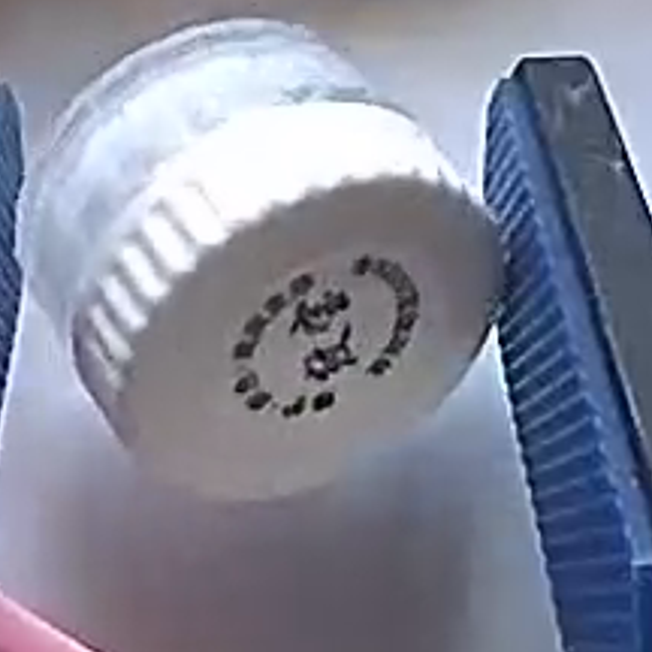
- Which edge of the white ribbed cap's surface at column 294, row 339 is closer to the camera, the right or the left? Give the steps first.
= Normal (right, down, forward): (0.38, 0.59, -0.72)
Result: the left edge
